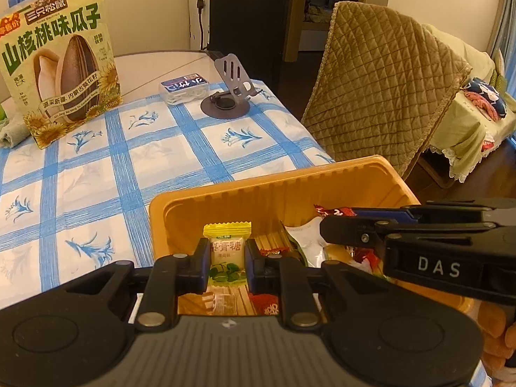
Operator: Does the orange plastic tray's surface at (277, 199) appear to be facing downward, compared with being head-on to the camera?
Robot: Yep
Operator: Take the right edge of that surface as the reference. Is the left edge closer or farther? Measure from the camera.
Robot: Closer
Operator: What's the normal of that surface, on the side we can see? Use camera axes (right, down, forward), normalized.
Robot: x=0.36, y=0.54, z=-0.77
